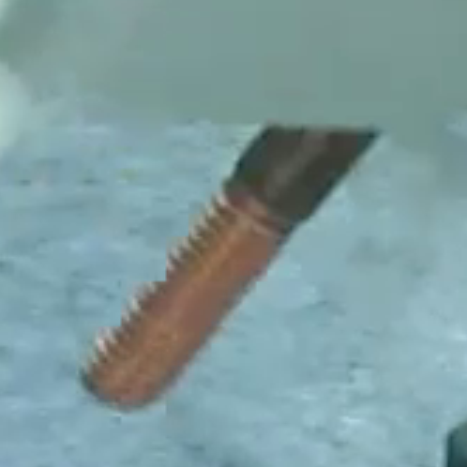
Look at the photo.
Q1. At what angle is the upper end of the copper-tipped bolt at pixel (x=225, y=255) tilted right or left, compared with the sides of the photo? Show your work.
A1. Ends: upper (x=332, y=107); lower (x=113, y=408)
Result: 36 degrees right

